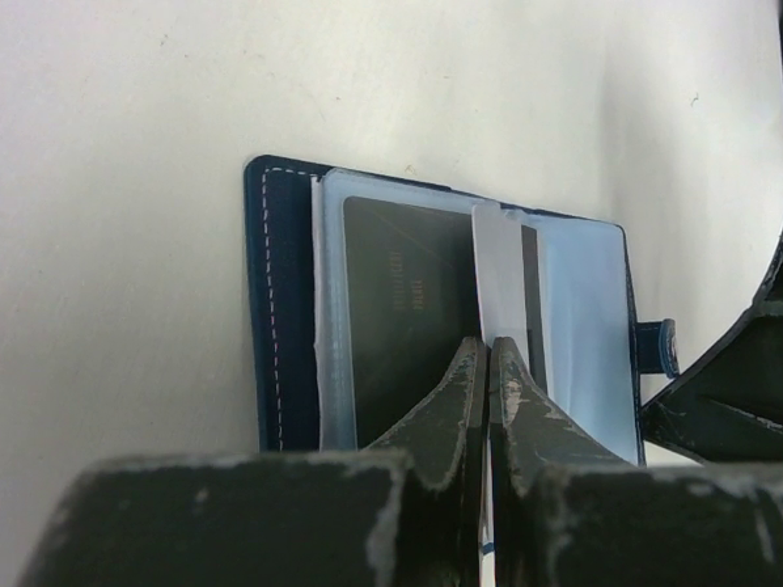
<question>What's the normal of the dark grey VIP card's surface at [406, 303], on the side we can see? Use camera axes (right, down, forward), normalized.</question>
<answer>(0.59, -0.09, -0.80)</answer>
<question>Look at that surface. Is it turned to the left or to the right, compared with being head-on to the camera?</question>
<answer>to the right</answer>
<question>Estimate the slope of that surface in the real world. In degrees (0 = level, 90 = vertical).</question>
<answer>1°</answer>
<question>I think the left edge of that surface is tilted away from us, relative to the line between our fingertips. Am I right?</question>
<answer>no</answer>
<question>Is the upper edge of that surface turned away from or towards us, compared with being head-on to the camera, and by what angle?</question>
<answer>6° away from us</answer>
